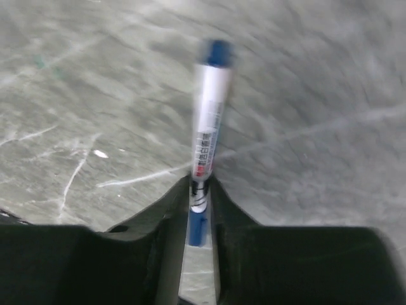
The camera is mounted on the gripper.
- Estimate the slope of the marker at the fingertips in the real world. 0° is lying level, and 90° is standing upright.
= 4°
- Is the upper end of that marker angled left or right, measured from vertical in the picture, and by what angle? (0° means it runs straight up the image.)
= 7° right
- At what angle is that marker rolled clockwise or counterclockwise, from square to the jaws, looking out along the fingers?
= 7° clockwise
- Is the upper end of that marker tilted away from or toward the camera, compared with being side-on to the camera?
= toward the camera
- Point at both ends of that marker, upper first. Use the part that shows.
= 218,40 and 192,245
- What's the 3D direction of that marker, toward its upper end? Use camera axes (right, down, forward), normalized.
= x=0.09, y=-0.79, z=-0.60
